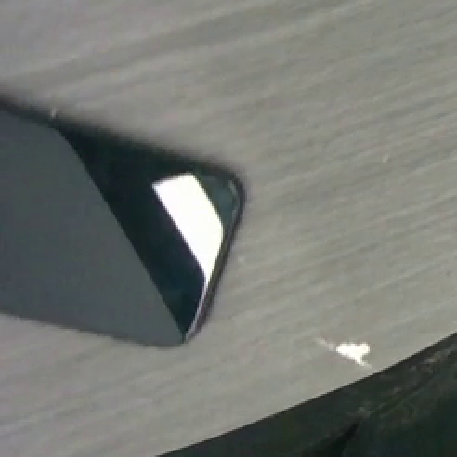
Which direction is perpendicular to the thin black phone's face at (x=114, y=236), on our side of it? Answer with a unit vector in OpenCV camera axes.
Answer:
[-0.26, 0.18, -0.95]
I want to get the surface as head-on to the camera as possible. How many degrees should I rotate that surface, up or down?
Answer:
Turn it up by 12 deg
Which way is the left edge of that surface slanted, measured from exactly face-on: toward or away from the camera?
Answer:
Away
